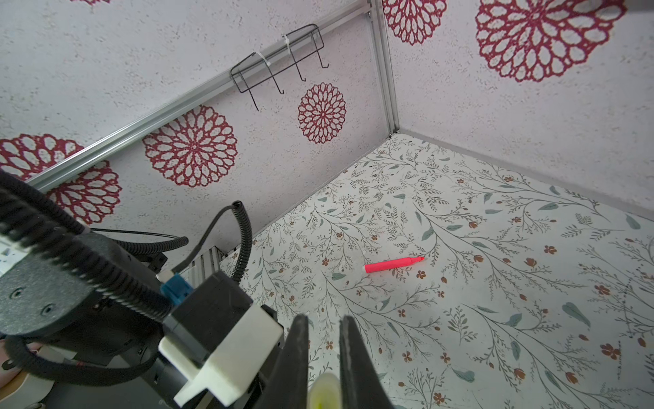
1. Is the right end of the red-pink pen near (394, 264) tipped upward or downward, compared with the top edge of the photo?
up
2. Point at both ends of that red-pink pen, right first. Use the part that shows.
(425, 258) and (364, 269)
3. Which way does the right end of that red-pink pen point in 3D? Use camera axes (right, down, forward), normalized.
[0.95, -0.23, -0.22]
